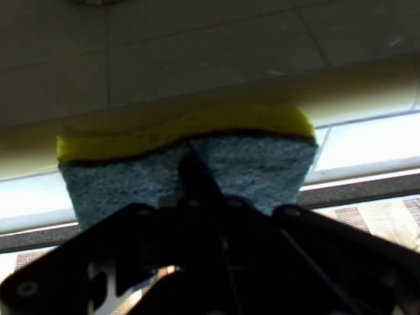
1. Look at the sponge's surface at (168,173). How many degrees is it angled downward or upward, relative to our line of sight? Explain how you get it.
Normal (right, down, forward): [0.24, 0.63, -0.74]
Result: 42° downward.
